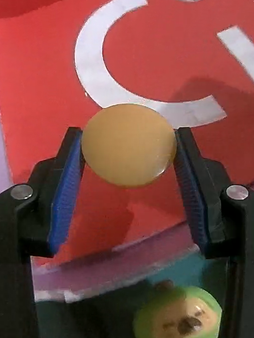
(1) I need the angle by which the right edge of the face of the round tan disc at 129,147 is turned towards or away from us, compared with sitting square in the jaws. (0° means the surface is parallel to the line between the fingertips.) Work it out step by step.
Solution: Normal (right, down, forward): [0.05, -0.24, -0.97]
Line between the fingertips: [1.00, 0.00, 0.02]
Result: 2° away
